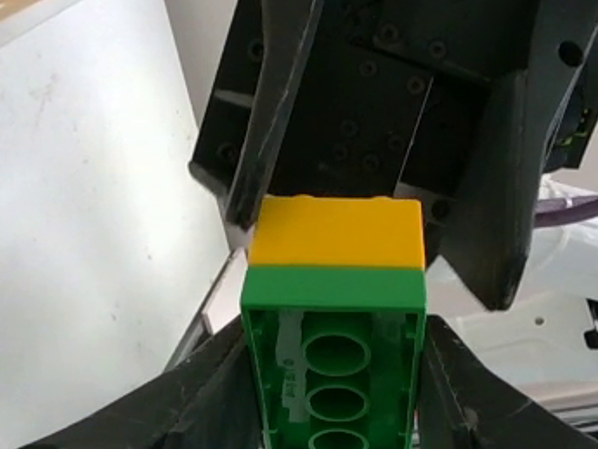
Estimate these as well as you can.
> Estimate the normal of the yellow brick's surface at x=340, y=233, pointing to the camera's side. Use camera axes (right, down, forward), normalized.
x=-0.07, y=-0.74, z=-0.67
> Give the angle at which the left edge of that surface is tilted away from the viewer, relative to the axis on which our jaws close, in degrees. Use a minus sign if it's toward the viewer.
-1
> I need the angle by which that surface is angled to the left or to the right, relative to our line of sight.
left by 2 deg
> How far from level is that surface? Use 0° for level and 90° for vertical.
80 deg
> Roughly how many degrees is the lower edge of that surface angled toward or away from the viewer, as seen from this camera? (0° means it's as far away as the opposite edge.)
toward by 47 deg
